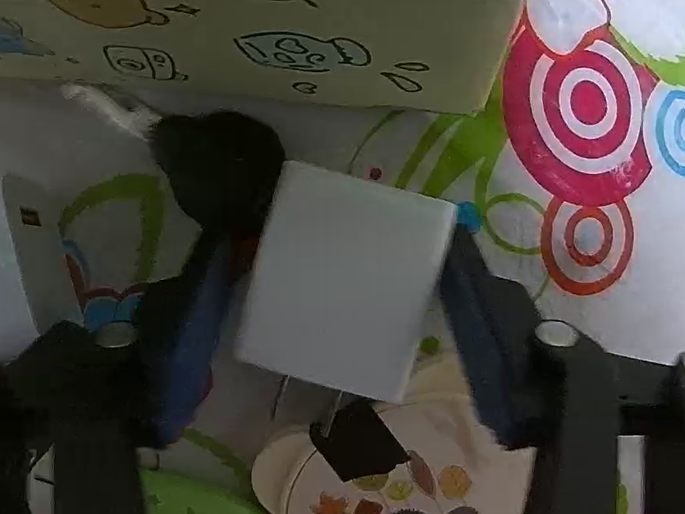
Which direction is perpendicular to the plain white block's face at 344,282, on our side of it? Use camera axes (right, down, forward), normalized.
[-0.03, 0.04, -1.00]
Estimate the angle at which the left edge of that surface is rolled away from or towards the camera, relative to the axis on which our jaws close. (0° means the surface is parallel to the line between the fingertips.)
away from the camera by 3 degrees
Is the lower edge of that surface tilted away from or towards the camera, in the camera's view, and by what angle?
away from the camera by 5 degrees
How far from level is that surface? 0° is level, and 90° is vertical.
1 degree
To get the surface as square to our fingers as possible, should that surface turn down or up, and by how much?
turn it down by 29 degrees
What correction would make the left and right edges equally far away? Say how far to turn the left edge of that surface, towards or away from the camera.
turn it towards the camera by 2 degrees
